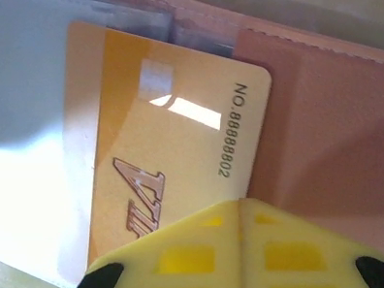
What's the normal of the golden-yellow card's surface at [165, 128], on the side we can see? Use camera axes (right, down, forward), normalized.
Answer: x=-0.37, y=0.39, z=-0.85
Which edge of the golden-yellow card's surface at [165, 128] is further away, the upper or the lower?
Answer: lower
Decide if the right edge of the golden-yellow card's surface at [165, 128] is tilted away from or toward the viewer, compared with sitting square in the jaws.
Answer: toward
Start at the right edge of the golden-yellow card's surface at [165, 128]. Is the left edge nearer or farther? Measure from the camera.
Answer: farther
